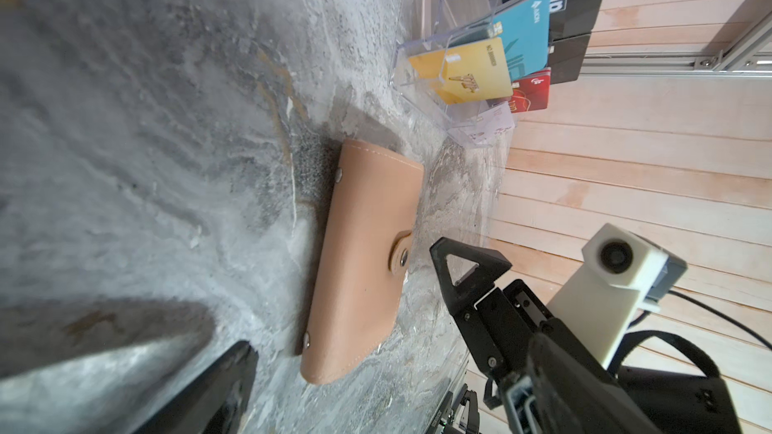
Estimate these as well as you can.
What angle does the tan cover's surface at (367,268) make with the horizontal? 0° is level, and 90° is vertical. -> 4°.
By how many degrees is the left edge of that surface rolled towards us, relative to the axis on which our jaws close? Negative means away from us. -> 55
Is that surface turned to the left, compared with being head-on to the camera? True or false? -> False.
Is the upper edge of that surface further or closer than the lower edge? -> Closer.
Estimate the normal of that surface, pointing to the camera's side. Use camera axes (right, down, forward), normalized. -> [0.82, 0.26, -0.52]
